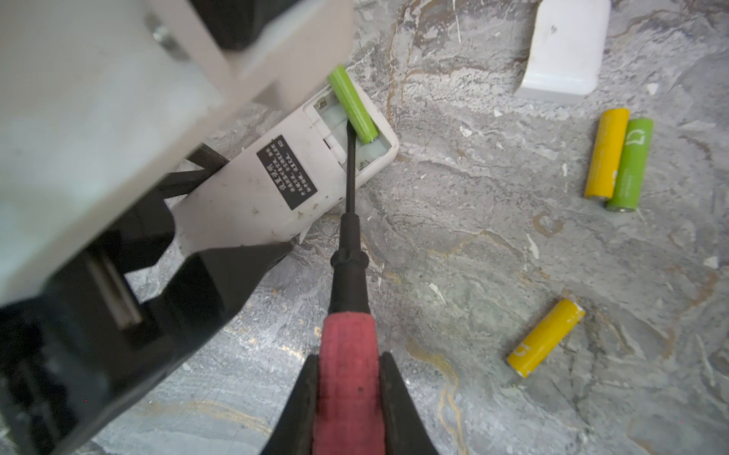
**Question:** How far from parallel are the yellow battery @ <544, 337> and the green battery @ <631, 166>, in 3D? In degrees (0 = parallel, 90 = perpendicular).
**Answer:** 29 deg

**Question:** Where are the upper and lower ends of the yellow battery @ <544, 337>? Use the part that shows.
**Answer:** <575, 303> and <515, 370>

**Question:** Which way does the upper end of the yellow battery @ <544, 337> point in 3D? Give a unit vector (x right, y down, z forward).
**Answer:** [0.69, -0.72, 0.03]

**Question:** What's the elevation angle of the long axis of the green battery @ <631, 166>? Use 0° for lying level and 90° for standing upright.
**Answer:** 0 deg

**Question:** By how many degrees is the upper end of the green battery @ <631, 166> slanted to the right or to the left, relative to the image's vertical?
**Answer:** 11 deg to the right

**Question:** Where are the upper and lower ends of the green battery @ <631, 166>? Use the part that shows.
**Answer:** <641, 118> and <622, 212>

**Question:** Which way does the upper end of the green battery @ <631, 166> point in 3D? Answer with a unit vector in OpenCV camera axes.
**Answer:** [0.25, -0.97, 0.05]

